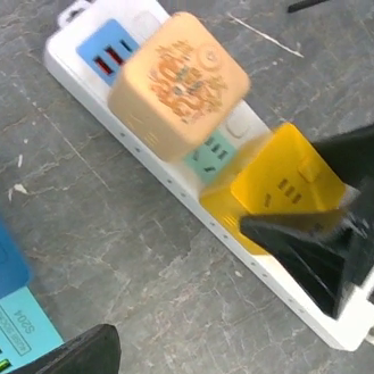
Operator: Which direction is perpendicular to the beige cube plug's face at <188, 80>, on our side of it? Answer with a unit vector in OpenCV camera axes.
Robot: [0.30, -0.15, -0.94]
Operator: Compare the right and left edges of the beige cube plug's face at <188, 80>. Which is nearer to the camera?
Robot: The left edge.
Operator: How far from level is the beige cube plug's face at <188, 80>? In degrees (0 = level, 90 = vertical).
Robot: 1°.
